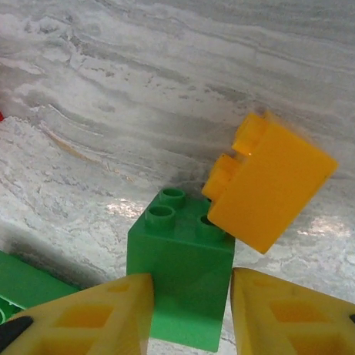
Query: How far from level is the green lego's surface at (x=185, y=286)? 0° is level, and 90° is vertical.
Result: 2°
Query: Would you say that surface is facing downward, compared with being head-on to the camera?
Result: Yes
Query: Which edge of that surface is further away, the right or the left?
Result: The left edge
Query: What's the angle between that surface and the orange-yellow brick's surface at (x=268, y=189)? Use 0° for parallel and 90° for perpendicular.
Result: 6°
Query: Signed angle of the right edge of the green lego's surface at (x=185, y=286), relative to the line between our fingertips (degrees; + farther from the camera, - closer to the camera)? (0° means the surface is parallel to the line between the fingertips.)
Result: -9
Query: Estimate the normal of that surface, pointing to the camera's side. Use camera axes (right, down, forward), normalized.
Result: x=-0.19, y=0.33, z=-0.92
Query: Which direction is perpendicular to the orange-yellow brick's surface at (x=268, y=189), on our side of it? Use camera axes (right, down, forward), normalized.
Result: x=-0.27, y=0.27, z=-0.92
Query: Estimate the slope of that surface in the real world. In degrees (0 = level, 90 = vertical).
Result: 4°
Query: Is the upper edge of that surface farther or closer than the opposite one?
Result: Closer
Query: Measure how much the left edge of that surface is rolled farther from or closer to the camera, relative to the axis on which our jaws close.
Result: 14° farther from the camera
